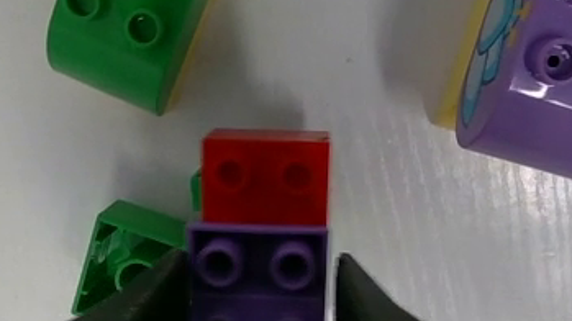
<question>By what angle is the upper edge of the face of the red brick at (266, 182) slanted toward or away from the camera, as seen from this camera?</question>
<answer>3° toward the camera.</answer>
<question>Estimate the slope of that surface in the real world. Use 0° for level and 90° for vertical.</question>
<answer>10°.</answer>
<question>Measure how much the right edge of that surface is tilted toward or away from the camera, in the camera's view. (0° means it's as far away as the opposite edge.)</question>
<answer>5° toward the camera.</answer>
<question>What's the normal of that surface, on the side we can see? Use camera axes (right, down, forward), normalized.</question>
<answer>[-0.06, 0.01, -1.00]</answer>
